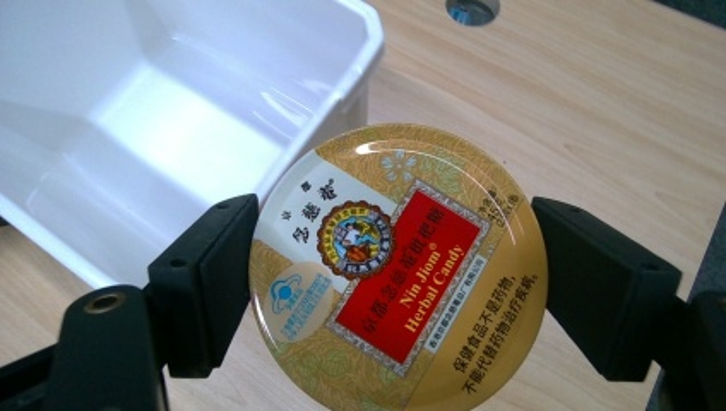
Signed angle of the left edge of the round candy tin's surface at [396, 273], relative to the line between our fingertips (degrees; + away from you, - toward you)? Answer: 2
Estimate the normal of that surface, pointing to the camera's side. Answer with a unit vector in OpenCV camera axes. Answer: (-0.02, -0.08, -1.00)
